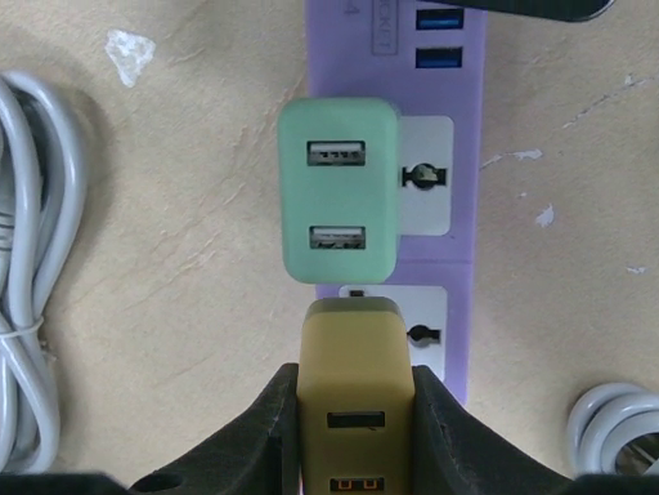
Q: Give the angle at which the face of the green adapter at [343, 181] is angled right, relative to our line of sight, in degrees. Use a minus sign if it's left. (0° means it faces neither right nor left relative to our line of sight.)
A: -3
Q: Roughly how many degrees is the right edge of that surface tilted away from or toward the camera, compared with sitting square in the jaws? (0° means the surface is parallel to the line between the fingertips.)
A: 0°.
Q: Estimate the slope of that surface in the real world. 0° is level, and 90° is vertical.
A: 11°.
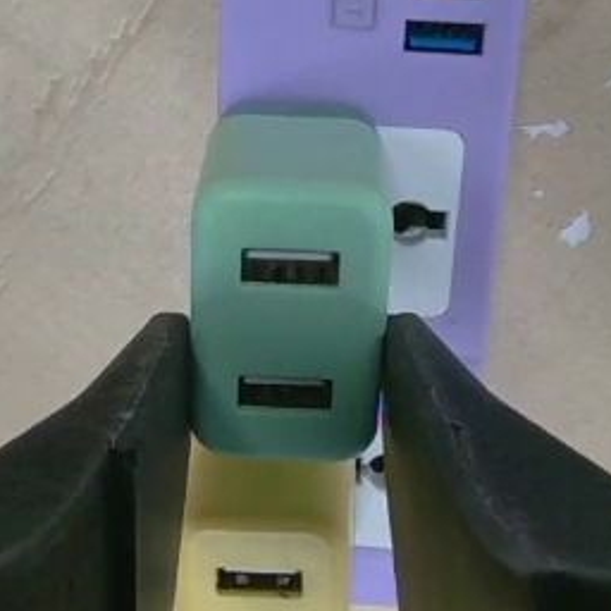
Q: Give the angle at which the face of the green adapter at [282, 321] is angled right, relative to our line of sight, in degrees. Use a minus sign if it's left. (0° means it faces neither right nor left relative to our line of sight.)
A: -1
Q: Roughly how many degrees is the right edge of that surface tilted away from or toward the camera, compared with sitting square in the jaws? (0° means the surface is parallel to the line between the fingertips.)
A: 0°.
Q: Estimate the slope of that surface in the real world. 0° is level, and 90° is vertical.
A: 5°.
